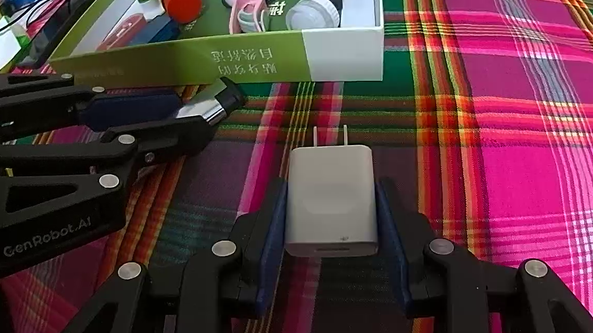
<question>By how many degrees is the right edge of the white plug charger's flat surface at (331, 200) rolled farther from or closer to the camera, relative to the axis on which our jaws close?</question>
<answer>closer by 5 degrees</answer>
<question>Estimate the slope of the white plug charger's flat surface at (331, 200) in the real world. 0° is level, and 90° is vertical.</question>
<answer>1 degree</answer>
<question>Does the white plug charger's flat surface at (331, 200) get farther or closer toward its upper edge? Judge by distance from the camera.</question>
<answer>farther</answer>
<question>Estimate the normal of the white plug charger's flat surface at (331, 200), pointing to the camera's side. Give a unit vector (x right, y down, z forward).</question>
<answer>x=-0.17, y=-0.47, z=-0.86</answer>
